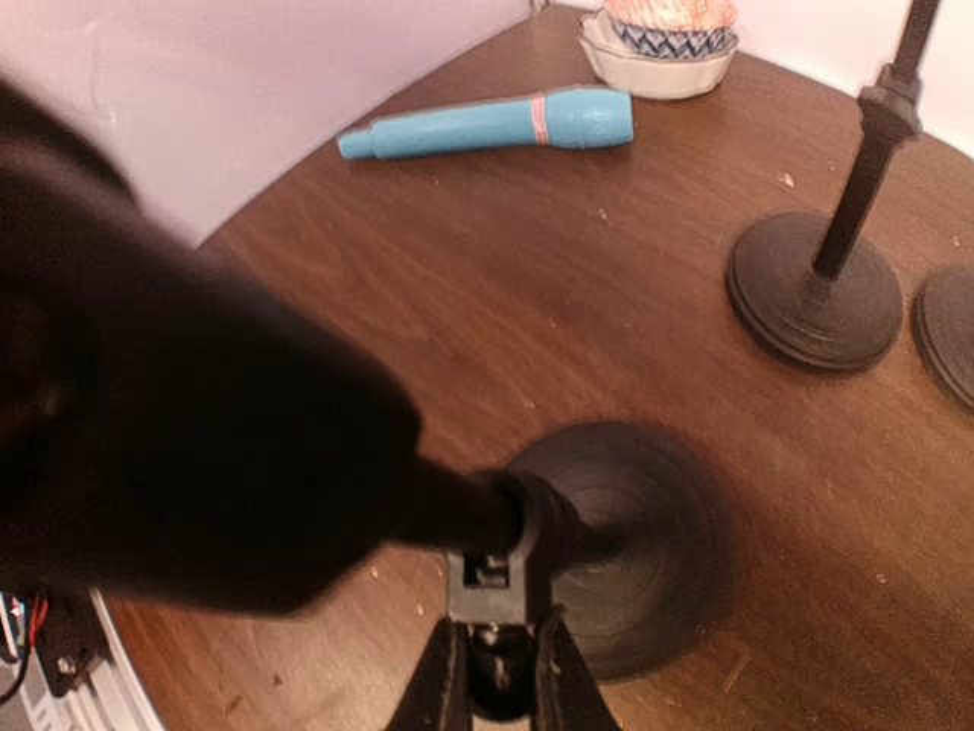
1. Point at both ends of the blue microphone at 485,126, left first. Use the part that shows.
339,149 and 632,116
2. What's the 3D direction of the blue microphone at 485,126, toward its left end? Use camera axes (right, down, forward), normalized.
x=-0.95, y=-0.03, z=0.31
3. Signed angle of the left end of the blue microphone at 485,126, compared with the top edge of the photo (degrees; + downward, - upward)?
7
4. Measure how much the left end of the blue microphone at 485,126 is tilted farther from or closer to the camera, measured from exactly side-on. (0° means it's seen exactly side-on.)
19° farther
